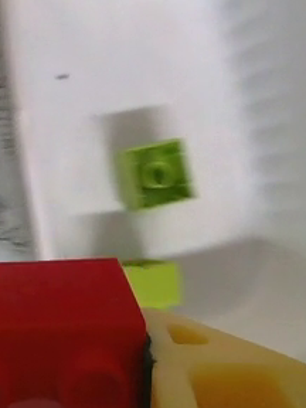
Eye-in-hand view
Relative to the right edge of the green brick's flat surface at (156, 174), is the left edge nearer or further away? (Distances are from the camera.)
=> nearer
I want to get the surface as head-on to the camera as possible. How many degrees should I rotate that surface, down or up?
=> turn it down by 4 deg
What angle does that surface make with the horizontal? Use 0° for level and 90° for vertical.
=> 4 deg
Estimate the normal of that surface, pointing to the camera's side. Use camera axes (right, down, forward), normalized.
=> [0.42, -0.01, -0.91]
